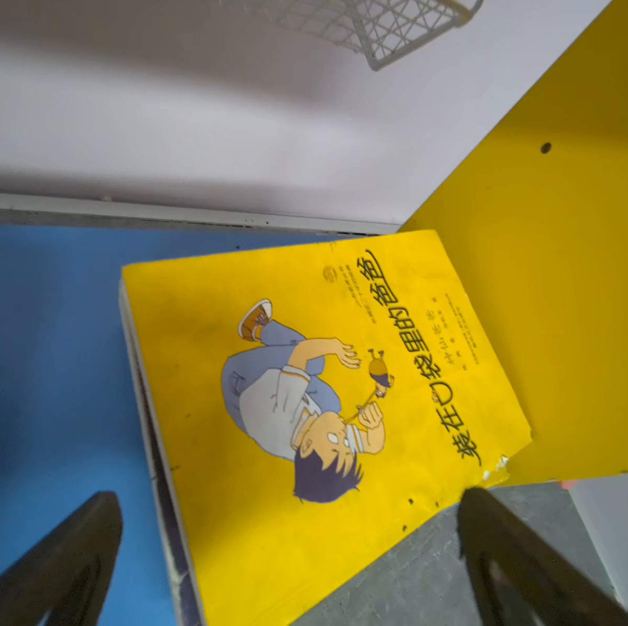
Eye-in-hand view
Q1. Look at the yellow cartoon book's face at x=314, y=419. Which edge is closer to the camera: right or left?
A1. The left edge.

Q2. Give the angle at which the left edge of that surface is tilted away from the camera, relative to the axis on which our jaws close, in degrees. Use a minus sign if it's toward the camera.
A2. -24

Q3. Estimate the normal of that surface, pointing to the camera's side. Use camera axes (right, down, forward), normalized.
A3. x=0.50, y=-0.32, z=-0.81

